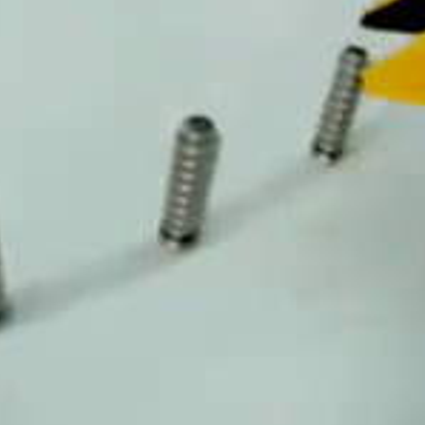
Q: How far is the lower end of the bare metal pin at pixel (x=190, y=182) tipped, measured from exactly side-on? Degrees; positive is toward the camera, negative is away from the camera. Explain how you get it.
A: Ends: lower (x=177, y=248); upper (x=203, y=115)
Axis, upper to lower (right, down, forward): x=-0.16, y=0.70, z=0.69
Result: -42
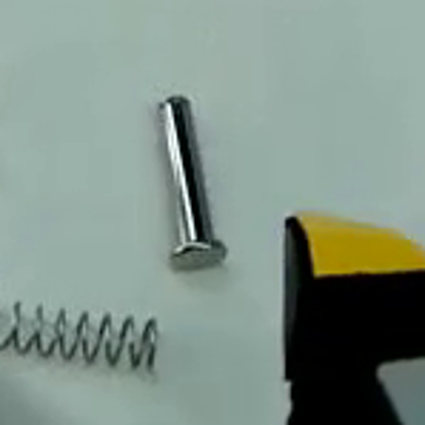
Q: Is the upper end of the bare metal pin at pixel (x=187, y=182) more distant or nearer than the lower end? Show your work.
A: Ends: upper (x=171, y=96); lower (x=201, y=268)
Axis, lower to upper (right, down, forward): x=-0.17, y=-0.86, z=0.47
Result: more distant
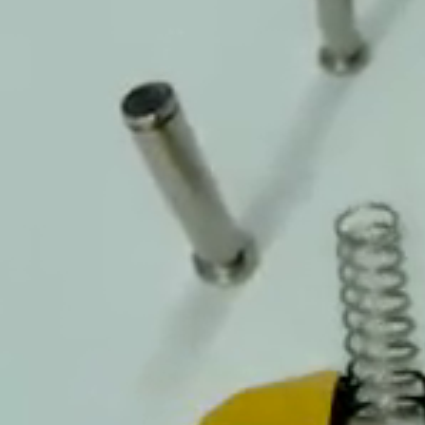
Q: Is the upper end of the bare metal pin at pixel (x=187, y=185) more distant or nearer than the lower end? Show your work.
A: Ends: upper (x=139, y=86); lower (x=239, y=281)
Axis, lower to upper (right, down, forward): x=-0.29, y=-0.58, z=-0.76
Result: nearer
